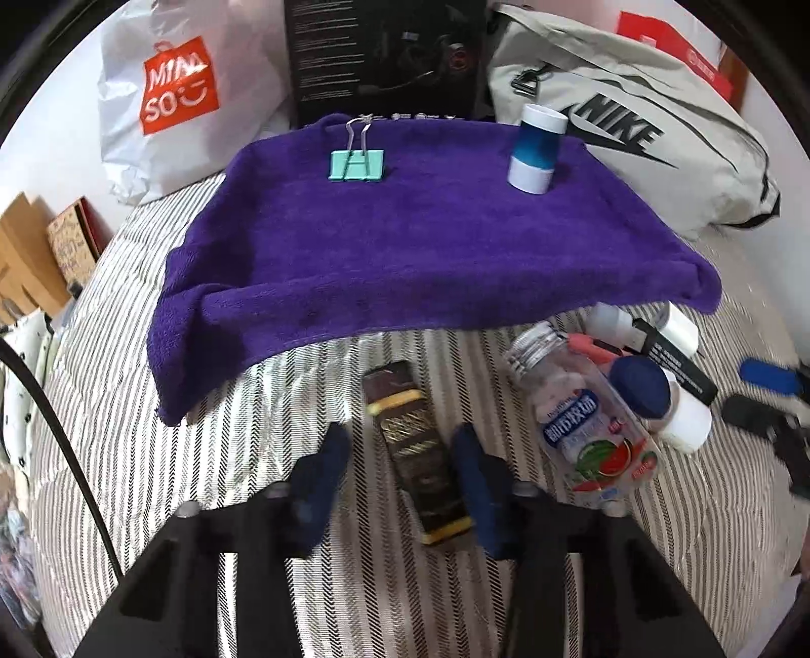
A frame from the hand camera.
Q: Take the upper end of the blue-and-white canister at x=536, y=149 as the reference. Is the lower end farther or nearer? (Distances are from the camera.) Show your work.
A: Ends: lower x=524, y=191; upper x=547, y=107
Axis, upper to lower (right, down, forward): x=-0.03, y=0.58, z=0.81
Result: Farther.
